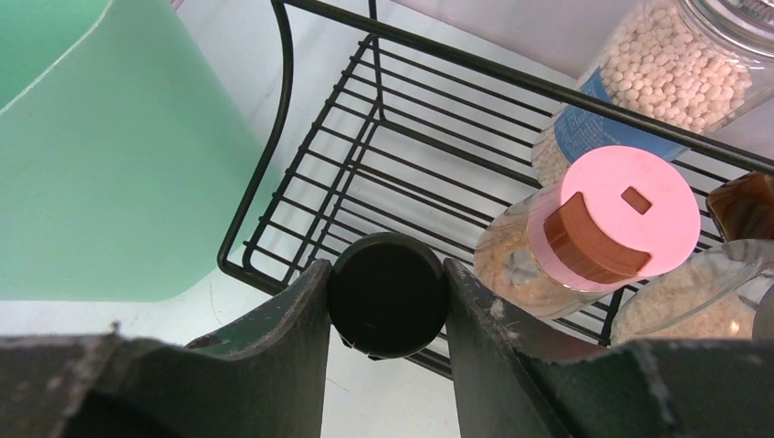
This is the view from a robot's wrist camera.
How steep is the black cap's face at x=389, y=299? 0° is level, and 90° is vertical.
16 degrees
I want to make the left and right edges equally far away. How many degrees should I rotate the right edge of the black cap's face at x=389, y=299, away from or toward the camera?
turn it away from the camera by 2 degrees
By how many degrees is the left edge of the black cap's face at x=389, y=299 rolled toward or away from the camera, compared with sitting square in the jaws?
away from the camera by 2 degrees
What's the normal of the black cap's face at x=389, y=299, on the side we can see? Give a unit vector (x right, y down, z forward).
[-0.04, 0.01, -1.00]
